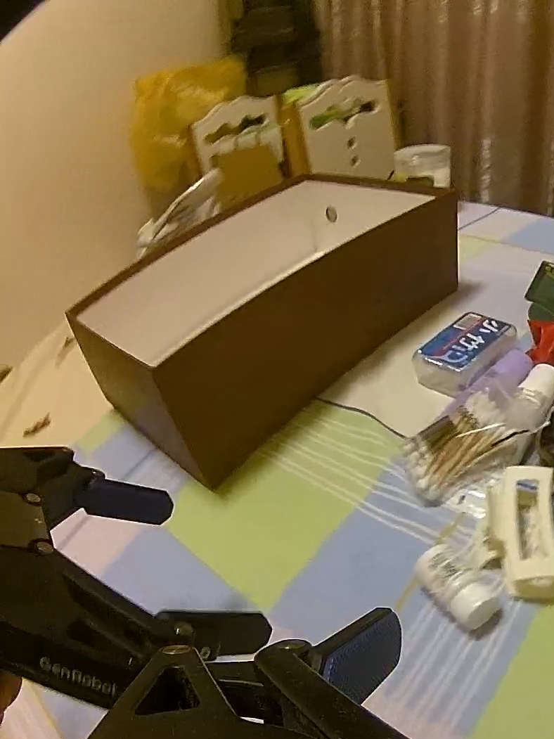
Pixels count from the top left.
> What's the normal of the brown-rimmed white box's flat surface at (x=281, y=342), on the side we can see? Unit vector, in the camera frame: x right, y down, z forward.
x=0.61, y=0.29, z=-0.73
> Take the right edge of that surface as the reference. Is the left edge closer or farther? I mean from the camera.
closer
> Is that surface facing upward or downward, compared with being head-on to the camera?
downward
